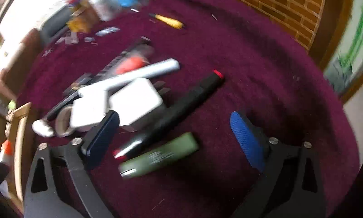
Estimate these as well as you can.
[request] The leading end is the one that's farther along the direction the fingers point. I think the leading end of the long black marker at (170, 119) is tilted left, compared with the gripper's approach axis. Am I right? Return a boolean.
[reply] false
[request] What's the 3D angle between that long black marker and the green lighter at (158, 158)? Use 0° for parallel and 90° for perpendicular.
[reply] 13 degrees
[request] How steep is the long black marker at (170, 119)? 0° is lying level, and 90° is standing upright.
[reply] 1 degree
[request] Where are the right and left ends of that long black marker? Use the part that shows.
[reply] (220, 72) and (117, 160)
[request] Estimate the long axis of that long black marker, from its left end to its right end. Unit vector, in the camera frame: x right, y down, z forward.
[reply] x=0.74, y=-0.66, z=0.09
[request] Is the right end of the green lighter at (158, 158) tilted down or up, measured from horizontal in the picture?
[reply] up
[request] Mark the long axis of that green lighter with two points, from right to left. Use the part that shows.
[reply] (195, 139) and (120, 173)
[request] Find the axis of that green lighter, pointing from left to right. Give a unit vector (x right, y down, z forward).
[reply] x=0.87, y=-0.50, z=0.01
